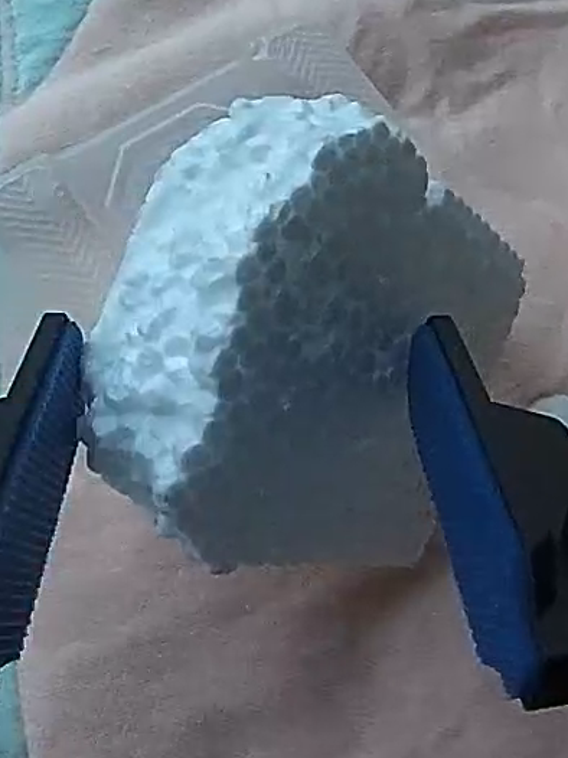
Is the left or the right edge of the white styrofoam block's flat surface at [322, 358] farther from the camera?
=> the right edge
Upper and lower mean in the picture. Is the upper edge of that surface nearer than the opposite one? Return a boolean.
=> true
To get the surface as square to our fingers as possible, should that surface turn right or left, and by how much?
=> turn it left by 37 degrees
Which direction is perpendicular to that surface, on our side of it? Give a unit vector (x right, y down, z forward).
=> [0.65, 0.28, -0.71]
